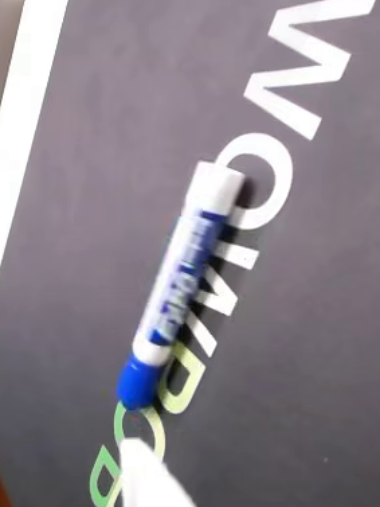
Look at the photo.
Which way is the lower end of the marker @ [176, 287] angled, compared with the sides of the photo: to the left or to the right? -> Left
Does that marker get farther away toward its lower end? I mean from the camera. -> Yep
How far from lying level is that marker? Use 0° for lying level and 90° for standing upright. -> 1°
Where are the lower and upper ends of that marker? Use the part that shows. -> [127, 409] and [224, 166]
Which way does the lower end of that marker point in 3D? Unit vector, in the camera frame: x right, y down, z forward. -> [-0.36, 0.90, 0.25]
